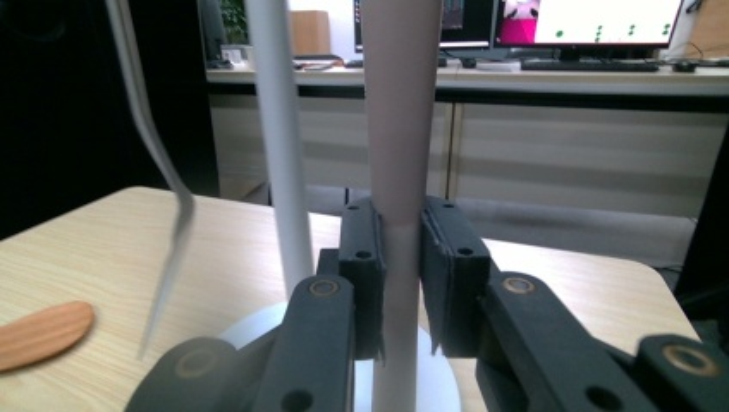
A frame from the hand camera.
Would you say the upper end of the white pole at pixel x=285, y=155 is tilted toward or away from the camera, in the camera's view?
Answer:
Toward.
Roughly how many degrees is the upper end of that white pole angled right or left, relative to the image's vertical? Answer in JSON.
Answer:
{"direction": "left", "degrees": 6}
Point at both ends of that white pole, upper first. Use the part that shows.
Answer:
x=268, y=0 and x=300, y=294
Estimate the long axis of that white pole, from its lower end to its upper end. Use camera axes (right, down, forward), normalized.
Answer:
x=-0.02, y=-0.91, z=-0.42
